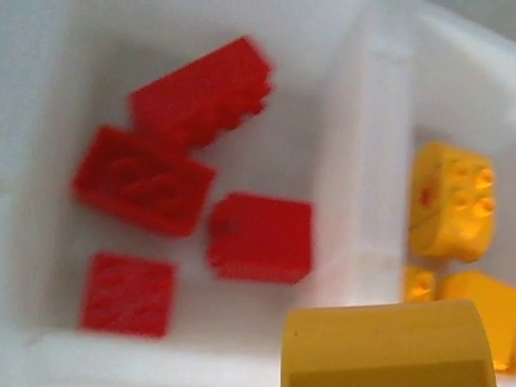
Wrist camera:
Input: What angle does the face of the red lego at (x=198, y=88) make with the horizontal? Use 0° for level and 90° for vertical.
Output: 3°
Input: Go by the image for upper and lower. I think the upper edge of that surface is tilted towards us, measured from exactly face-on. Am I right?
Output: No
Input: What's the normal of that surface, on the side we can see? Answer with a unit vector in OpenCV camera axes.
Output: x=0.16, y=-0.41, z=-0.90
